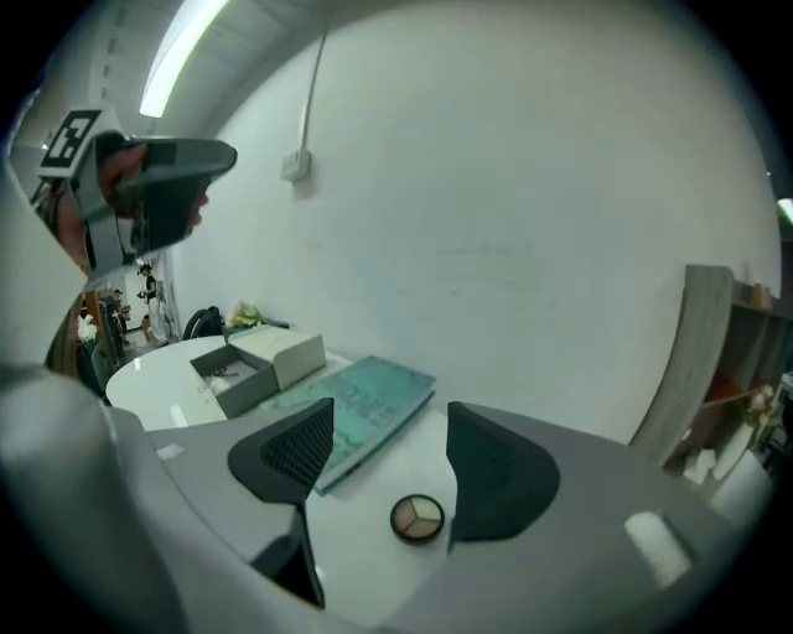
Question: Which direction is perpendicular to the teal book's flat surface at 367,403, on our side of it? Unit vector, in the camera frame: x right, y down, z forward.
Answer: [-0.01, -0.97, -0.25]

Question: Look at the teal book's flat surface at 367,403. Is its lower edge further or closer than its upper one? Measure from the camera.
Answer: Closer

